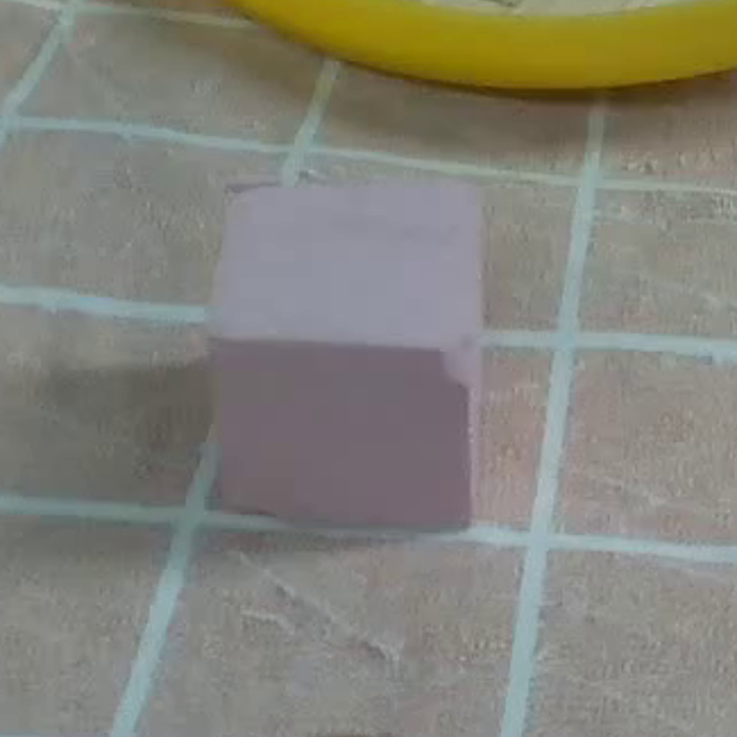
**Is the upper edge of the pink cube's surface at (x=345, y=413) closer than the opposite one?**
Yep

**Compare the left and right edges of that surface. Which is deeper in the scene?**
Left

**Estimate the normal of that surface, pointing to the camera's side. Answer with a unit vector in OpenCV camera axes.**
(-0.15, 0.69, -0.70)

